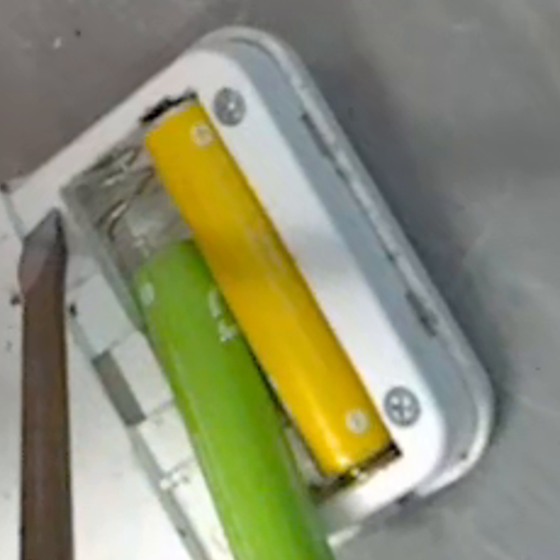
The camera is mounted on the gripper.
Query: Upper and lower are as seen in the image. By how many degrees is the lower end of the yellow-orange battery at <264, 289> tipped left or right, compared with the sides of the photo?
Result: 30 deg right
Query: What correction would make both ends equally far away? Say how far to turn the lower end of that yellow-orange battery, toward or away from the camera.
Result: turn it 5 deg away from the camera
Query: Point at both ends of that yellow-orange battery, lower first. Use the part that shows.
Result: <366, 470> and <164, 113>
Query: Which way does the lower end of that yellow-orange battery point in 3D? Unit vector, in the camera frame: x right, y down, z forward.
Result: [0.51, 0.85, -0.09]
